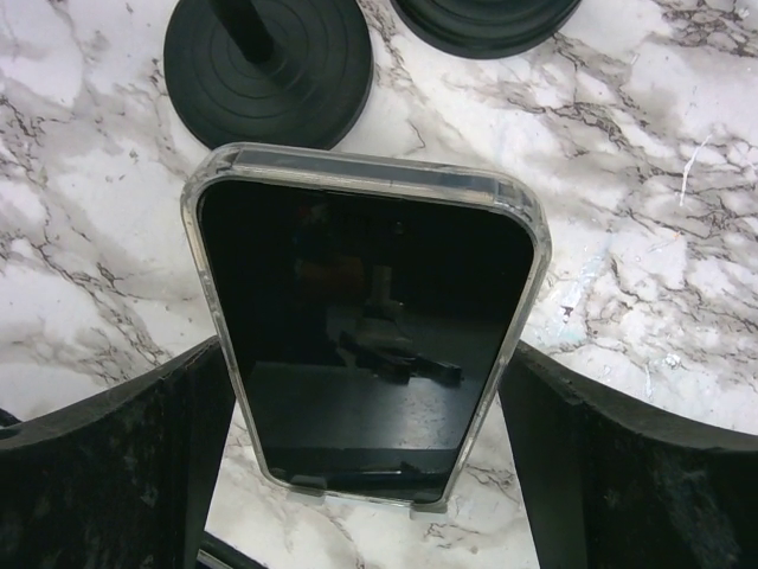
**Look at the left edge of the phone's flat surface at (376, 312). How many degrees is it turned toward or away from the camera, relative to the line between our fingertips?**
Away by 7 degrees.

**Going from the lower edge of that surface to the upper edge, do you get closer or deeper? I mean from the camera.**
Closer.

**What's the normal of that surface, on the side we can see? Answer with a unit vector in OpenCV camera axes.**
[-0.12, 0.69, -0.71]

